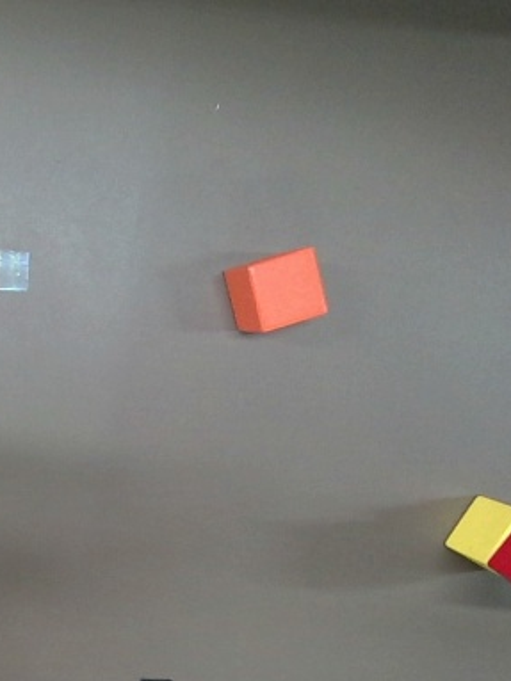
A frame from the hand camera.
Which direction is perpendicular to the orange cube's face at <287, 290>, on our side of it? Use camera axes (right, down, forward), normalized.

(0.38, 0.04, -0.92)

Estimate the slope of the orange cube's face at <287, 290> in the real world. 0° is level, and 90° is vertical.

0 degrees

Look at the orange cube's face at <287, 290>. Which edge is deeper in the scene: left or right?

right

